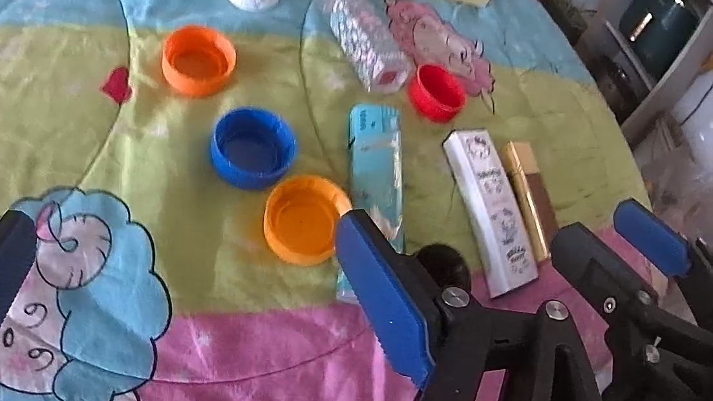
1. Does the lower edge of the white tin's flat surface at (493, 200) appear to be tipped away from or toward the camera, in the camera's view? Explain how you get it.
Normal (right, down, forward): x=0.39, y=-0.41, z=-0.83
Result: Toward the camera.
